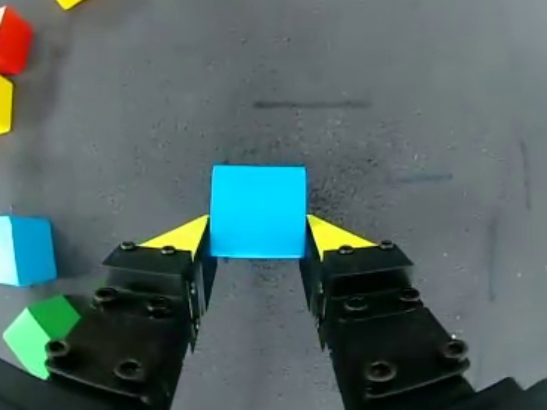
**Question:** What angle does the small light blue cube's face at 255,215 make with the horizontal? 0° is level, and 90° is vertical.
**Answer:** 7°.

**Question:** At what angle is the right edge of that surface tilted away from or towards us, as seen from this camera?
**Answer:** 0°.

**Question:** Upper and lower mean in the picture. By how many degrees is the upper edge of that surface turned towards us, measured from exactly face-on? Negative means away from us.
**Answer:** -6

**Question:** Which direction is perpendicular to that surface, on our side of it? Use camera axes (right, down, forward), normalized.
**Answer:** [0.05, -0.13, -0.99]

